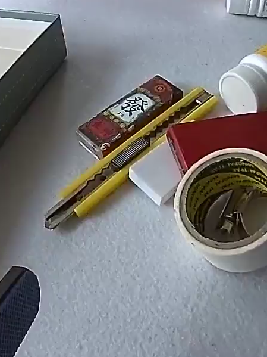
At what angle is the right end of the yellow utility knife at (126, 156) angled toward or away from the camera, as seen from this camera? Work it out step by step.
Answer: Ends: right (208, 87); left (46, 227)
Axis, left to right (right, down, forward): (0.69, -0.63, 0.36)
Result: away from the camera by 24°
